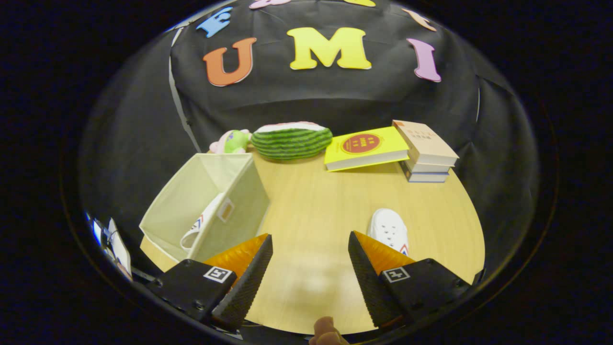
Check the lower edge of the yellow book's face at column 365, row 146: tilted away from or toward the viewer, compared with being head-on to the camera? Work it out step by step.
Normal (right, down, forward): (-0.41, -0.69, -0.59)
Result: Toward

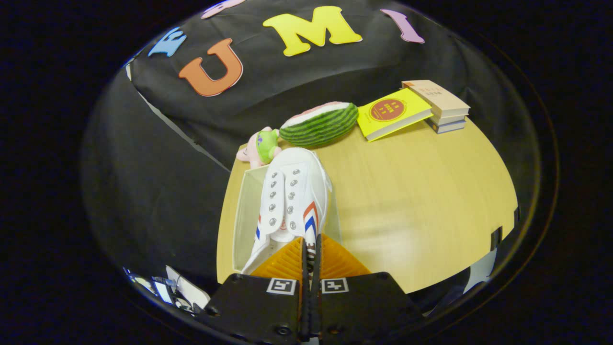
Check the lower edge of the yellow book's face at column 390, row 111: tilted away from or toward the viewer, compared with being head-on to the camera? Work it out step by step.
Normal (right, down, forward): (-0.63, -0.37, -0.68)
Result: Toward

